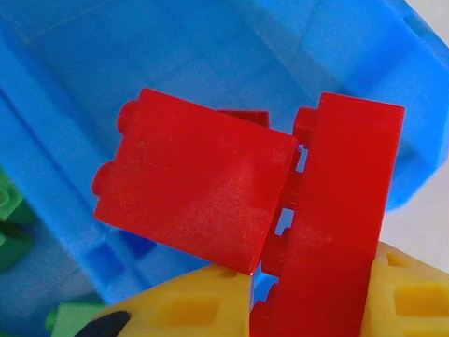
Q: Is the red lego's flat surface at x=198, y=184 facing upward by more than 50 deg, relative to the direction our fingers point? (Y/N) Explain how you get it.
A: Normal (right, down, forward): x=-0.21, y=-0.02, z=-0.98
Fingers: x=0.18, y=-0.52, z=0.84
Result: N
